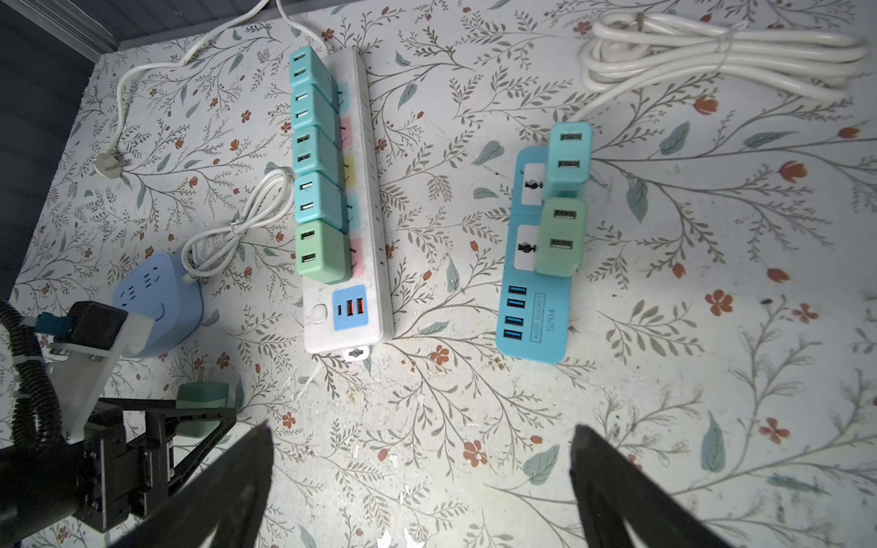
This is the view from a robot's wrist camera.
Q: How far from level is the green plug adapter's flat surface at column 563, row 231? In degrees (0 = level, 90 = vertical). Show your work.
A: Normal (right, down, forward): x=-0.22, y=-0.18, z=-0.96
Up: x=-0.24, y=-0.20, z=-0.95
Result: 2 degrees
